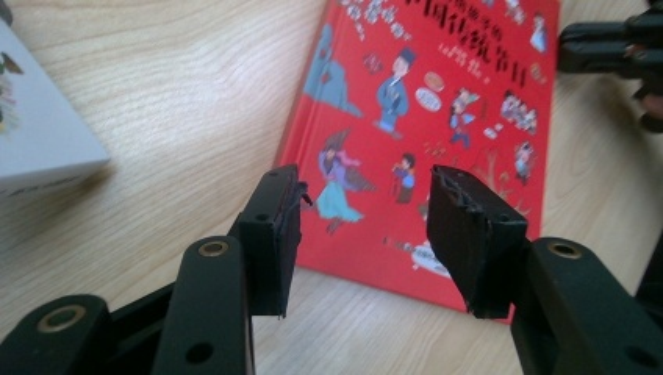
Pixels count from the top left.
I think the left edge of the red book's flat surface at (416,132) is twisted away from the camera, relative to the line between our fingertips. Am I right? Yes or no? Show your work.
Normal (right, down, forward): (0.47, -0.12, -0.87)
Line between the fingertips: (1.00, 0.00, 0.00)
Result: no
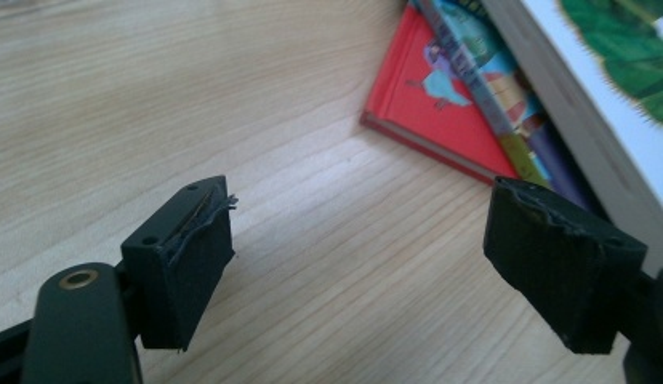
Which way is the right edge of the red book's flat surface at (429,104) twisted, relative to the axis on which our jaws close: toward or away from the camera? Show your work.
Normal (right, down, forward): (0.23, -0.35, -0.91)
Line between the fingertips: (1.00, 0.00, 0.02)
Result: away
